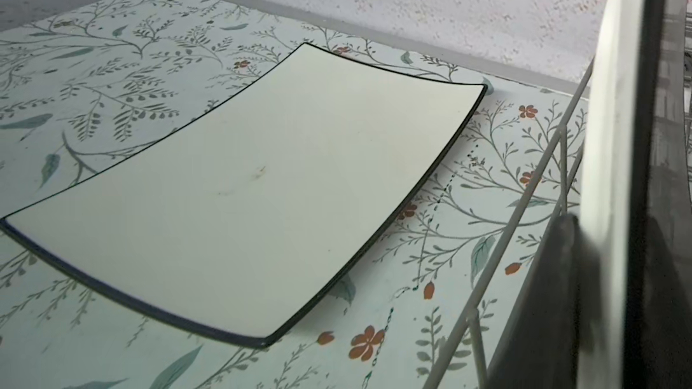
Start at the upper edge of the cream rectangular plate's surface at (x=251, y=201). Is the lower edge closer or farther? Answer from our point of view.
closer

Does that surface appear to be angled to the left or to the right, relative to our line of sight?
to the left

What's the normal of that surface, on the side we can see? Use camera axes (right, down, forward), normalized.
(-0.26, -0.62, -0.74)

